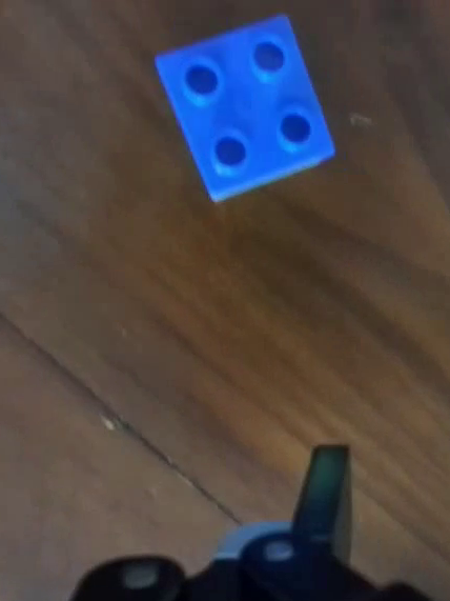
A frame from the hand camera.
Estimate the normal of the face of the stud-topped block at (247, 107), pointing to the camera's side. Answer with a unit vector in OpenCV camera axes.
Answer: x=-0.03, y=0.11, z=-0.99
